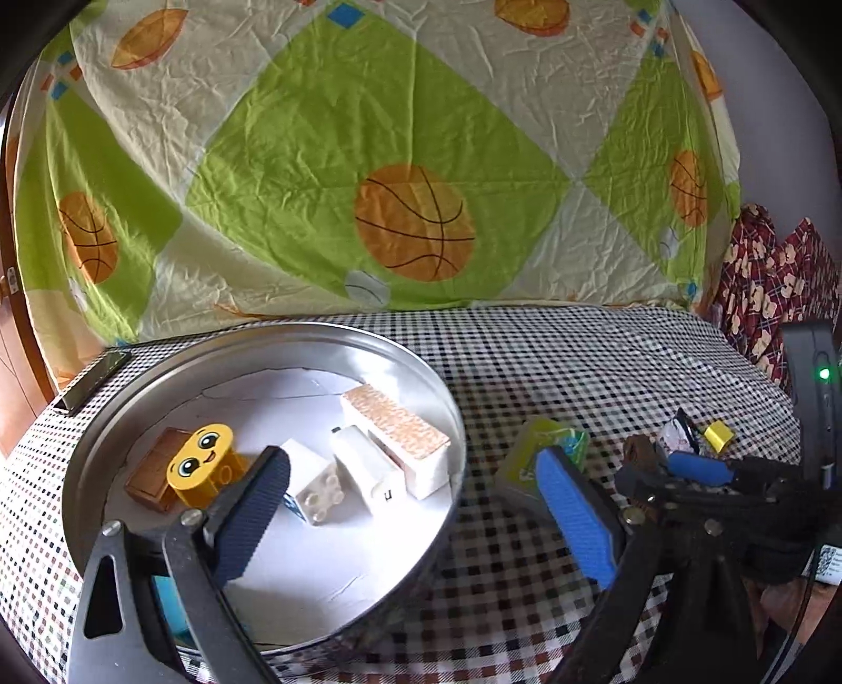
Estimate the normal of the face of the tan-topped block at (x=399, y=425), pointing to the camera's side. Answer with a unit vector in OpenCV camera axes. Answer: [-0.12, -0.85, -0.52]
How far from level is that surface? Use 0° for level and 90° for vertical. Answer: 8 deg
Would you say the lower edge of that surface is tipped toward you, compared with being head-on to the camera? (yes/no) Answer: Yes
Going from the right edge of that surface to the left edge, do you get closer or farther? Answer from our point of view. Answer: Farther
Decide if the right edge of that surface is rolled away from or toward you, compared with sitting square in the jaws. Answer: Toward me
